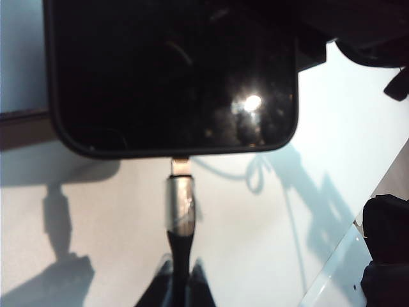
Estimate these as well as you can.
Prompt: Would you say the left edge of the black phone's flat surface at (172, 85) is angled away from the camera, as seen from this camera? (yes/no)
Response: No.

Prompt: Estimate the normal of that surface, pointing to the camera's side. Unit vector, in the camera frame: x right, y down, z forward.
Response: (0.39, 0.05, -0.92)

